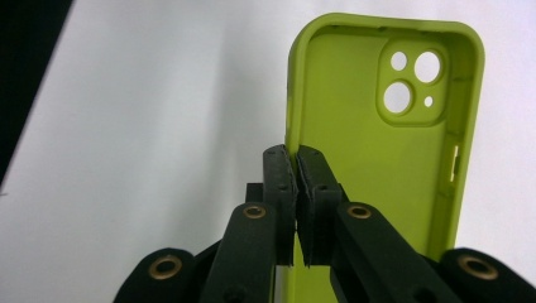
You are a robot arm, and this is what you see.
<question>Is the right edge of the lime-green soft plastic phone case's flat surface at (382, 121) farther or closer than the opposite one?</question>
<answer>Farther</answer>
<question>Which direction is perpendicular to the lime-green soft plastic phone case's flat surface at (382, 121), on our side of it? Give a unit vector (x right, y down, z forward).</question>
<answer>[0.12, 0.17, -0.98]</answer>
